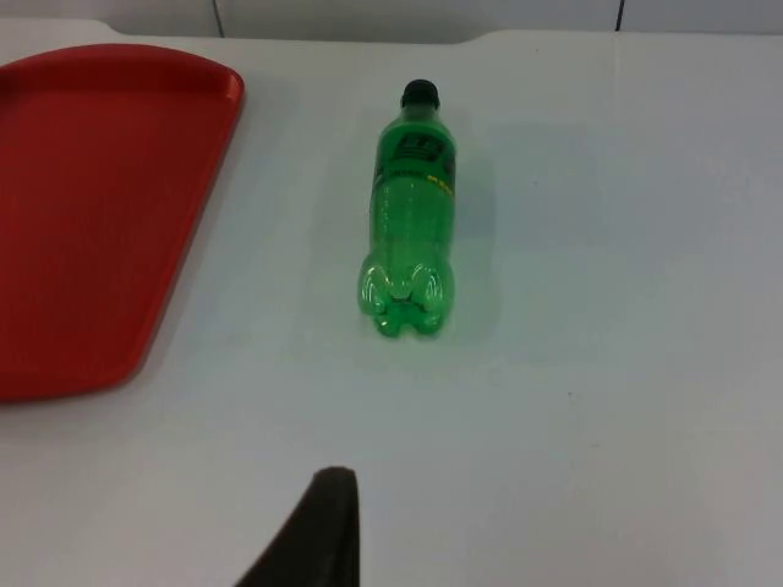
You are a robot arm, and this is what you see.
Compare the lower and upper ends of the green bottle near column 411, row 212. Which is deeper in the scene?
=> Upper.
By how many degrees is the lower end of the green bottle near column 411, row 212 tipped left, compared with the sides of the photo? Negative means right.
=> 6
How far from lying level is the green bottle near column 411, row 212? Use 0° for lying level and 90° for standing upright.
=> 6 degrees.
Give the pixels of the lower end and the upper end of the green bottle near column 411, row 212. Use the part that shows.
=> column 399, row 336 and column 424, row 80
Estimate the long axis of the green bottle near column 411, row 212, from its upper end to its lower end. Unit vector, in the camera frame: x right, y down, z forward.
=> x=-0.09, y=0.81, z=-0.58
